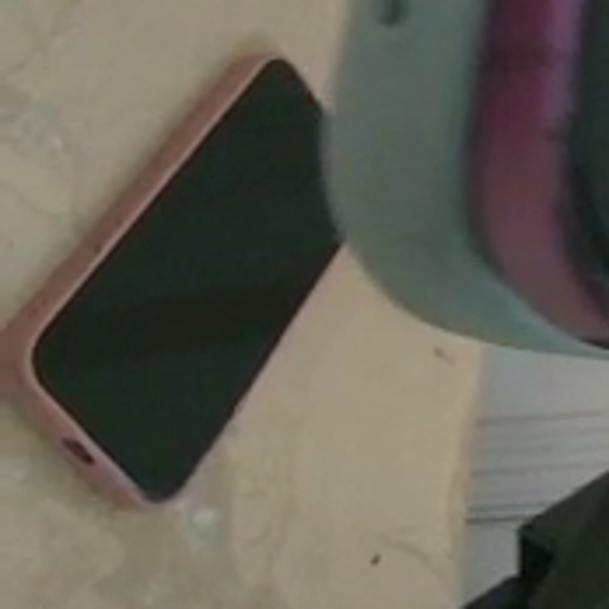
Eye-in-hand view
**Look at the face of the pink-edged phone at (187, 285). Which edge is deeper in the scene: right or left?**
Right.

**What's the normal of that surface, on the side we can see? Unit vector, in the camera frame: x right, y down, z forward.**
(0.78, -0.07, -0.62)

